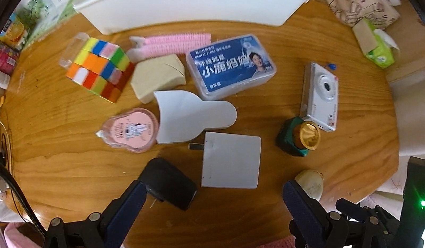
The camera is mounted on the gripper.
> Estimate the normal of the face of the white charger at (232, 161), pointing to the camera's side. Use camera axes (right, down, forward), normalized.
(0.13, -0.15, -0.98)
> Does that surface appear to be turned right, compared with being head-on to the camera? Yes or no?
Yes.
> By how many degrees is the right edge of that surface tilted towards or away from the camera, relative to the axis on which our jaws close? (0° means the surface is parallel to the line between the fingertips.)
7° away.
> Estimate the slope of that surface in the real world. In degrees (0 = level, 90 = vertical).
2°.
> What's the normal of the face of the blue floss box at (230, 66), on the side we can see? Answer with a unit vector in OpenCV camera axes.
(0.09, -0.13, -0.99)
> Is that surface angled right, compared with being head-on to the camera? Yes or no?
Yes.
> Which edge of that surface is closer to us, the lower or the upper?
Lower.
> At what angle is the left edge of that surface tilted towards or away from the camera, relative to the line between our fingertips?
4° towards.
